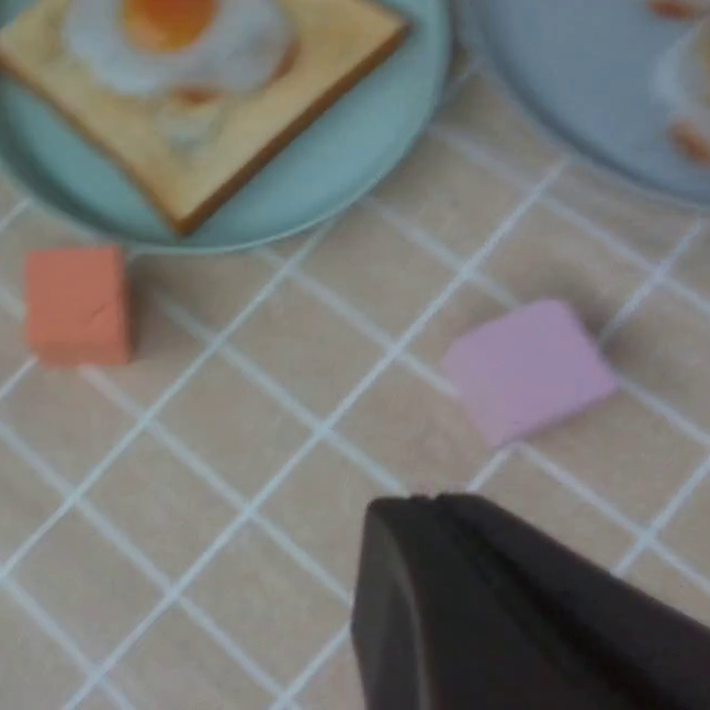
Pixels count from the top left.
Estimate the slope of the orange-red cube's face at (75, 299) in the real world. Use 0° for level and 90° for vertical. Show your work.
Normal (right, down, forward): [0.12, -0.27, -0.96]
Up: [0.11, -0.28, -0.96]
Result: 1 degree
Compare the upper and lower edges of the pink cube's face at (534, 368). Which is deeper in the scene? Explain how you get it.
Normal (right, down, forward): [0.09, -0.28, -0.96]
Result: The upper edge
